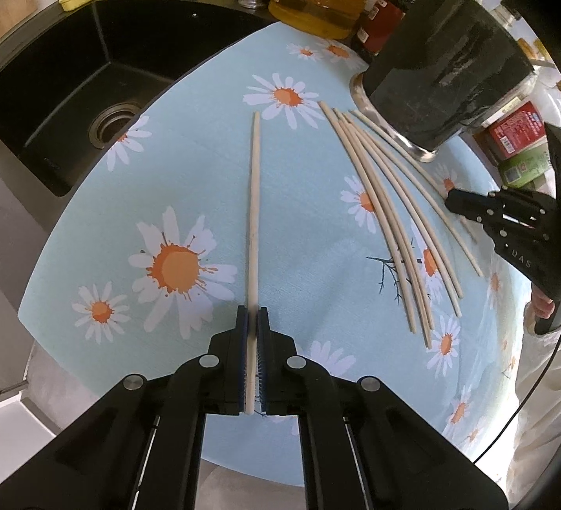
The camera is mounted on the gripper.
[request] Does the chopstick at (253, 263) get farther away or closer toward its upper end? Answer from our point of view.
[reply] Farther away.
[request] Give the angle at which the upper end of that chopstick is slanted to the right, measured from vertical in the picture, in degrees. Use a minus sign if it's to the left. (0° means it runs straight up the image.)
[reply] 1
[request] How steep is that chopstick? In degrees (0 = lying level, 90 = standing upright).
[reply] 0 degrees.
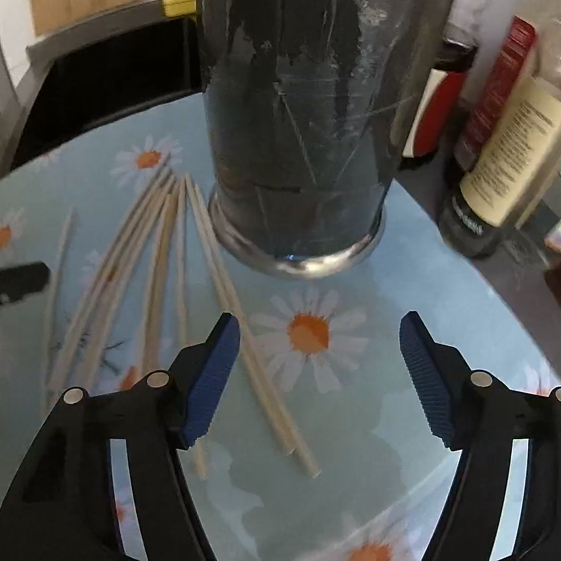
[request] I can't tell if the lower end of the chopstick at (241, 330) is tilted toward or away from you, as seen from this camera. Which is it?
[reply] Toward.
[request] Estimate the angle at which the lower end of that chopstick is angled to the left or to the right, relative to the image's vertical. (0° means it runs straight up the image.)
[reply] Right by 22 degrees.
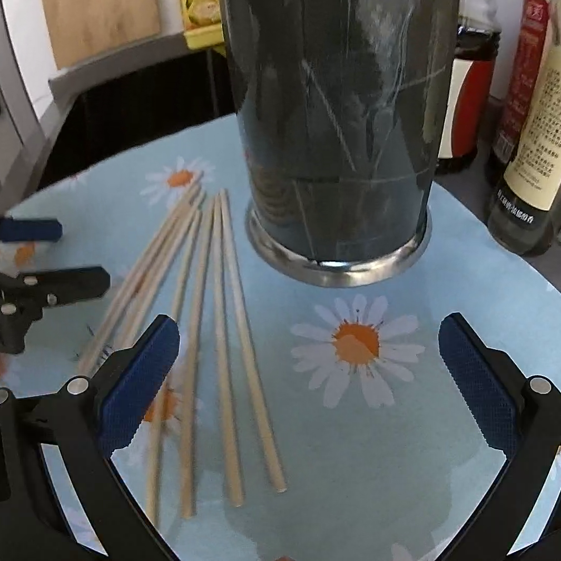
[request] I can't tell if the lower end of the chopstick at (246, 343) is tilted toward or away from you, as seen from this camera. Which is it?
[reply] Toward.
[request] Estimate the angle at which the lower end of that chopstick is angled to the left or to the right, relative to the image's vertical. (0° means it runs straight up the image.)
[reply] Right by 11 degrees.
